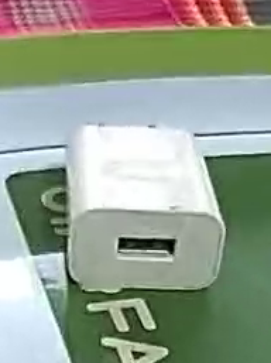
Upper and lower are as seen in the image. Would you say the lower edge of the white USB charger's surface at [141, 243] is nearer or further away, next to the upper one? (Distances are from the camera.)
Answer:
further away
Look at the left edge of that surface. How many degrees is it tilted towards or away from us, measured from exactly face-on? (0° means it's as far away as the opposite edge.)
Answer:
towards us by 6 deg
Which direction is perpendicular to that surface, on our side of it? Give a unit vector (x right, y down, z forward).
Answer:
[0.10, 0.38, -0.92]
